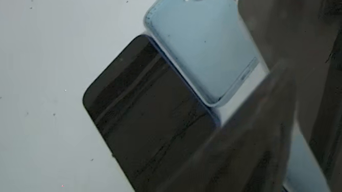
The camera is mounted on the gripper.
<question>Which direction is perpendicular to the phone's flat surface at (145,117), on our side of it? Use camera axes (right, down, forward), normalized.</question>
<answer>[-0.61, -0.22, -0.76]</answer>
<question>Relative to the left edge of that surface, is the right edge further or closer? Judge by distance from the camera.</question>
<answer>closer</answer>
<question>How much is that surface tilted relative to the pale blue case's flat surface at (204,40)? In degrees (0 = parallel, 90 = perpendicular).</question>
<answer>1 deg</answer>
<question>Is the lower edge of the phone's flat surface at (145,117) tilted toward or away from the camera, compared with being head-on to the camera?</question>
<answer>toward</answer>
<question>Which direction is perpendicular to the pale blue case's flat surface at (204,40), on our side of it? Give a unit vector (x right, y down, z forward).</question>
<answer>[-0.60, -0.25, -0.76]</answer>
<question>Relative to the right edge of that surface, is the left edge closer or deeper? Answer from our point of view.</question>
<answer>deeper</answer>
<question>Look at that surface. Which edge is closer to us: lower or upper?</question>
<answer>lower</answer>
